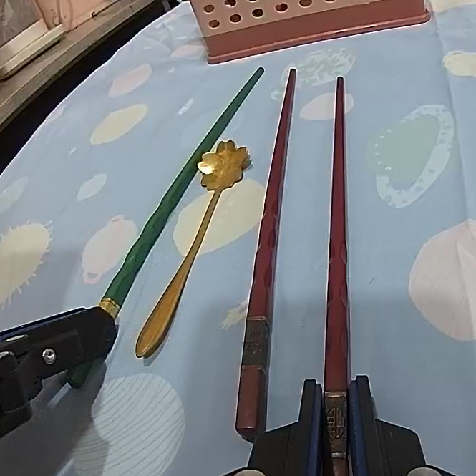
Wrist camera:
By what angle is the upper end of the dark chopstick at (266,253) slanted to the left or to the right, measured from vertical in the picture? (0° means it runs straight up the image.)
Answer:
7° right
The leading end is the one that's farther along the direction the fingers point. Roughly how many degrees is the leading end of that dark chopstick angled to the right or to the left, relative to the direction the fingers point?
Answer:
1° left
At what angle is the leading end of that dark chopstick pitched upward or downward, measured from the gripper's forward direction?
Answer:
36° up
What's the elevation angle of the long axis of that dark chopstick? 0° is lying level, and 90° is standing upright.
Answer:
1°
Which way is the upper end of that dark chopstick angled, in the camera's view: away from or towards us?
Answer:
Away
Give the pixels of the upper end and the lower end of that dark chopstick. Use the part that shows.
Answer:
(293,68) and (248,440)
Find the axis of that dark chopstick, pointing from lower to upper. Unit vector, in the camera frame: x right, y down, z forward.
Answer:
x=0.13, y=-0.71, z=0.70
